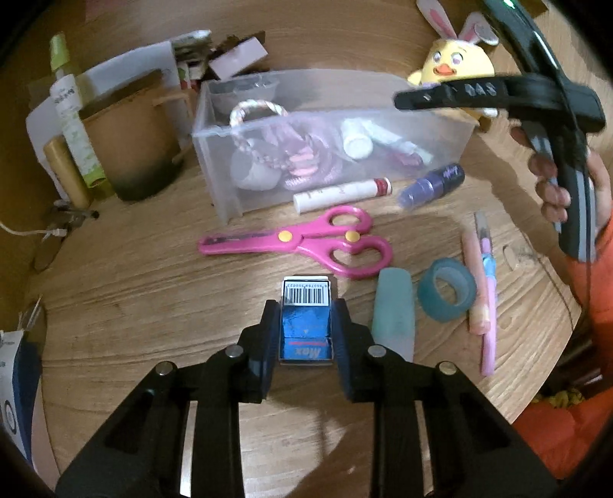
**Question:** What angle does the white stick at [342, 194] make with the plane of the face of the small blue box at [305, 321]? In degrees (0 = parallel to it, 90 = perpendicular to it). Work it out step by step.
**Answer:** Ends: left [293, 205]; right [391, 185]
Axis, right to left (right, down, forward): [-0.94, 0.26, -0.20]
Other normal: [-0.04, -0.54, -0.84]
Result: 4 degrees

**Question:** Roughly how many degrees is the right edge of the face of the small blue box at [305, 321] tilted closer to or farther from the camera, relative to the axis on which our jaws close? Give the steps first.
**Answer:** Normal (right, down, forward): [-0.04, -0.54, -0.84]
Line between the fingertips: [1.00, 0.01, 0.01]
Result: 3 degrees closer

